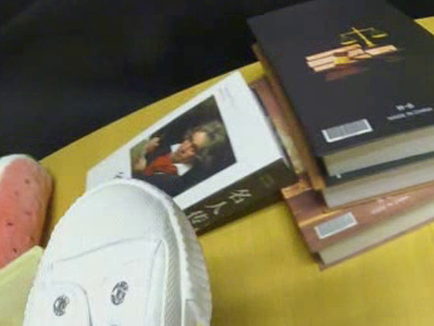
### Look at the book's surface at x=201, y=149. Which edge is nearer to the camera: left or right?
right

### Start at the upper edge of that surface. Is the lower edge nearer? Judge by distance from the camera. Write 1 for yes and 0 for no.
1

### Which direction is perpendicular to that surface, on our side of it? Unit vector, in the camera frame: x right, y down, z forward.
x=-0.59, y=-0.53, z=-0.61

